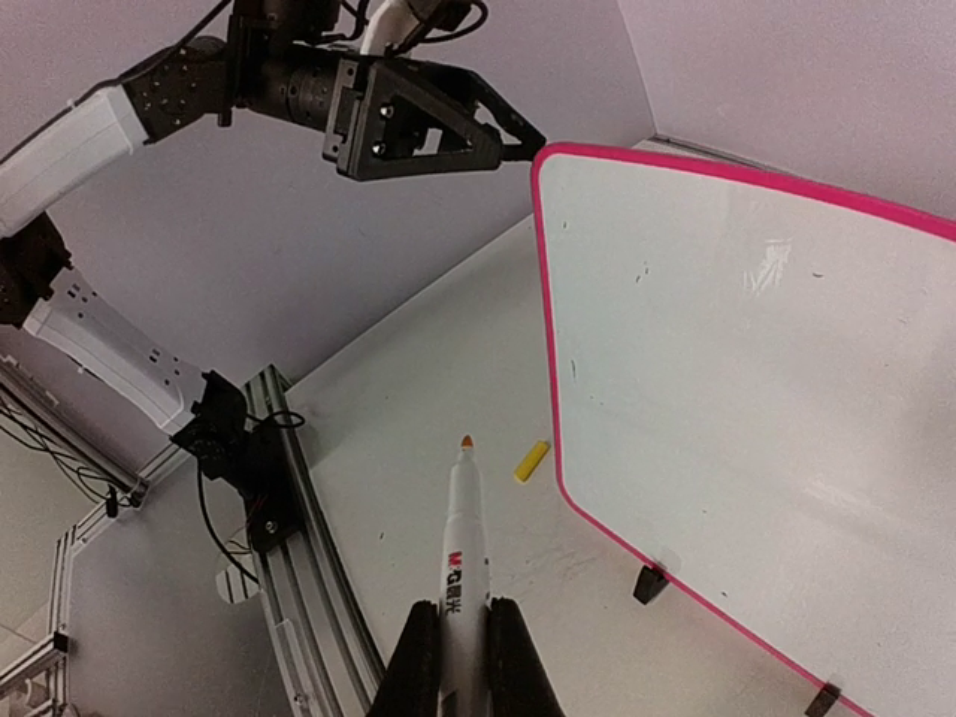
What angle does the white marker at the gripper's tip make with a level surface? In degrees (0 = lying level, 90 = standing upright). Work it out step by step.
Ends: lower (460, 716); upper (471, 436)
Axis, upper to lower (right, down, forward): [-0.01, 0.44, -0.90]
Up: [-0.38, -0.65, -0.65]
Result: 18 degrees.
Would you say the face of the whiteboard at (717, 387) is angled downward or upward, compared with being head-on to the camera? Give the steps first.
Normal (right, down, forward): [-0.77, 0.43, -0.47]
Result: Downward.
